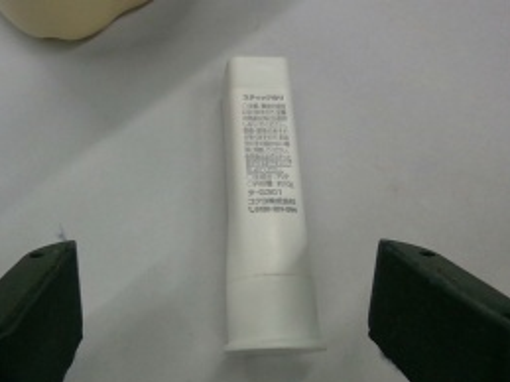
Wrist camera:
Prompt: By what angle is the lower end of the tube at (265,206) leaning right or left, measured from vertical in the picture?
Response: right by 4°

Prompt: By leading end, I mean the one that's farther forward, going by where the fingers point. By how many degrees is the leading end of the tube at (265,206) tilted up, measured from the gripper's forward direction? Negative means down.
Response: 53

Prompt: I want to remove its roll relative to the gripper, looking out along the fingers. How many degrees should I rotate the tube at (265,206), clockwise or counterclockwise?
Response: 0°

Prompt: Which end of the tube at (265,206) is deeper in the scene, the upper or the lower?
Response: upper

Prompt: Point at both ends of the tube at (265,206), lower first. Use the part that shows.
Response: (275,351) and (255,55)

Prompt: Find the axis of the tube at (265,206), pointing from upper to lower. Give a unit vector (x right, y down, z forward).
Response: x=0.06, y=0.90, z=-0.43

